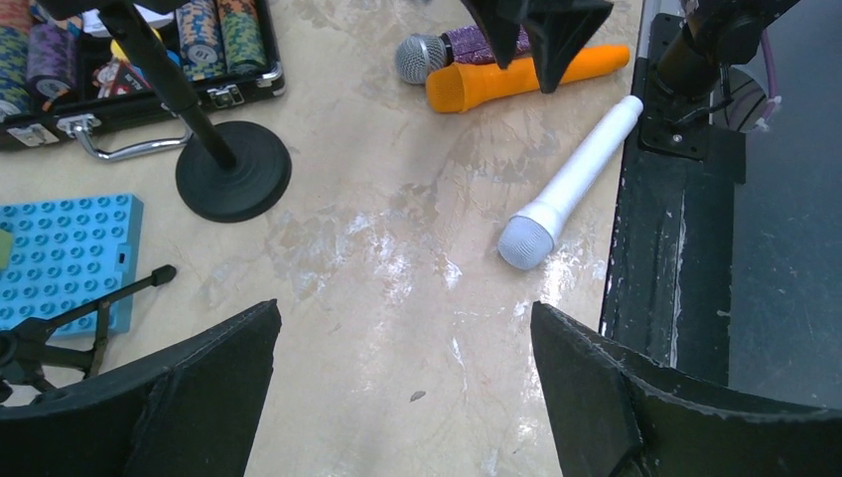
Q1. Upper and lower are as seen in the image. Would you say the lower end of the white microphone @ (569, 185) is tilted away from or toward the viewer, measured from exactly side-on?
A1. Toward.

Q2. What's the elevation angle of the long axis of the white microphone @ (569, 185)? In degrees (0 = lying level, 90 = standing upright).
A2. 7°.

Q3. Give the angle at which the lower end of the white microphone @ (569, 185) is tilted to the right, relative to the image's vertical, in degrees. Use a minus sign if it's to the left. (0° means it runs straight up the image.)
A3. -37

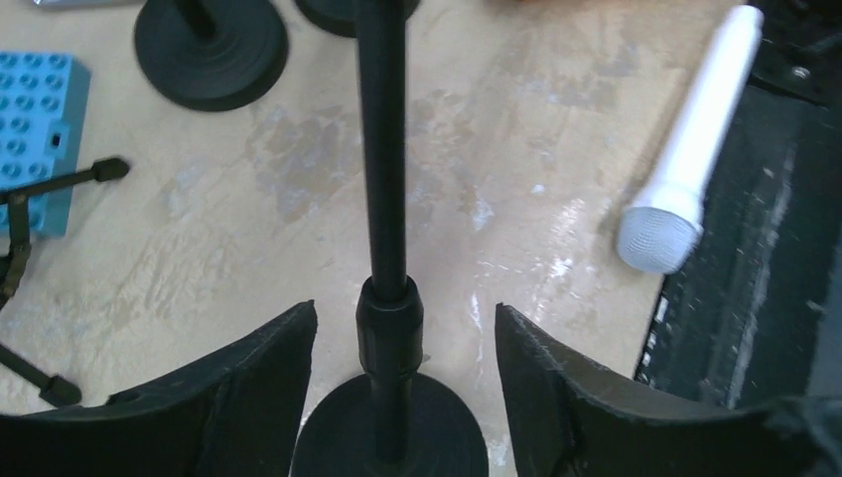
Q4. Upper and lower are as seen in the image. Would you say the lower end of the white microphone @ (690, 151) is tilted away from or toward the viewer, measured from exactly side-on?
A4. Toward.

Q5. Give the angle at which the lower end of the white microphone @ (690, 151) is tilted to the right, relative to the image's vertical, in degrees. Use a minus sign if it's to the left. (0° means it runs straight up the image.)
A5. -22

